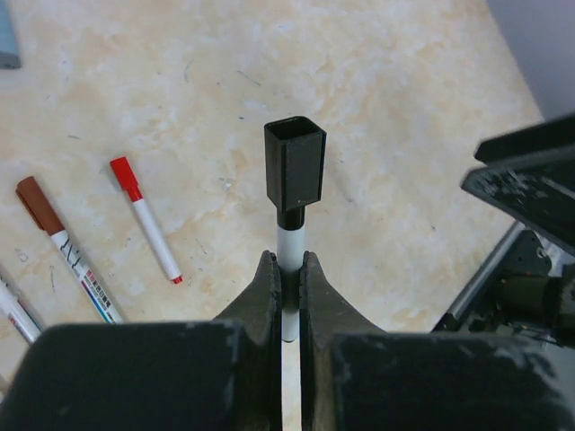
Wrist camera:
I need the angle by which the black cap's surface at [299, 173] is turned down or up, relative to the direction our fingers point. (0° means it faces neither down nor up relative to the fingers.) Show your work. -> Normal (right, down, forward): [0.42, 0.62, -0.67]
Fingers: [0.02, -0.76, 0.65]
Result: 6° up.
